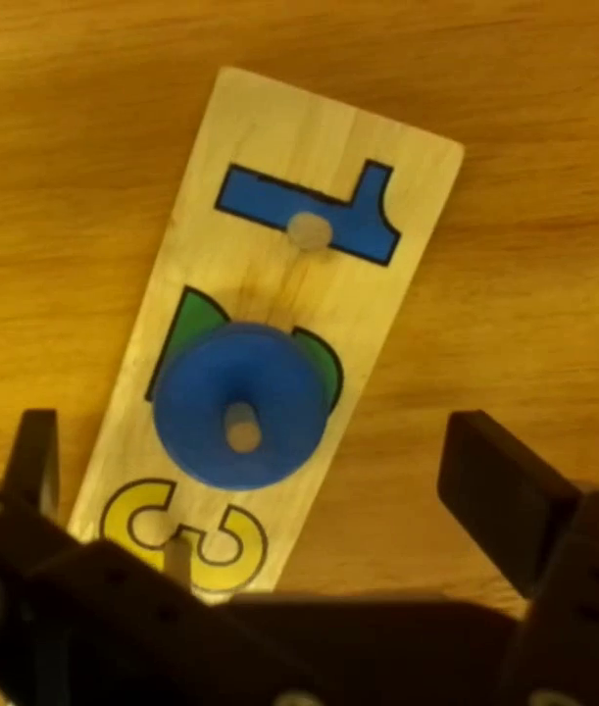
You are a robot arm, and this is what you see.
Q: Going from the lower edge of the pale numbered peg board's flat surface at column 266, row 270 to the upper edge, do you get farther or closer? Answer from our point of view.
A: closer
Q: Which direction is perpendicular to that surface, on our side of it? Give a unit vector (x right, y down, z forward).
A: [0.13, 0.30, -0.95]
